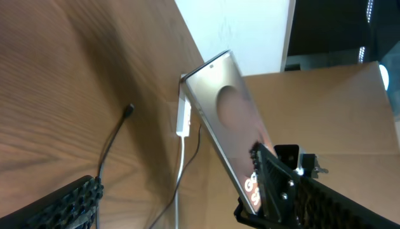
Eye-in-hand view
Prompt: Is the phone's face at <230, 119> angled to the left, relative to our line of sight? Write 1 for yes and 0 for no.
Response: 0

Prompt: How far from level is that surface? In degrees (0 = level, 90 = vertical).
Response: 35 degrees.

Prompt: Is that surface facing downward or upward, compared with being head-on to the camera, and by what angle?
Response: 8 degrees upward.

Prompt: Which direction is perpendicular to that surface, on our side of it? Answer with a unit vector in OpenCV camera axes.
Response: x=0.61, y=-0.11, z=-0.78

